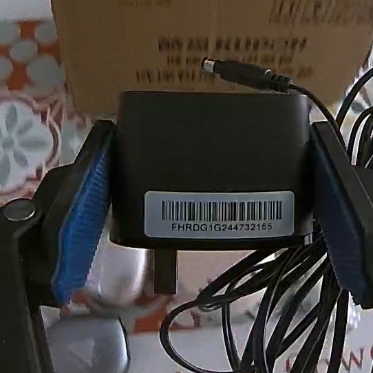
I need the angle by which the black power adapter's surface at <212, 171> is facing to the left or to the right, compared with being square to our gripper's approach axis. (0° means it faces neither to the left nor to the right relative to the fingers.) right by 1°
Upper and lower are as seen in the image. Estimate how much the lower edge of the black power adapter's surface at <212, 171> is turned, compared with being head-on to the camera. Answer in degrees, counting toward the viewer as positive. 4
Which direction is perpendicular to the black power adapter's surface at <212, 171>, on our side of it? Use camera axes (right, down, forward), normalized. [-0.03, -0.04, -1.00]
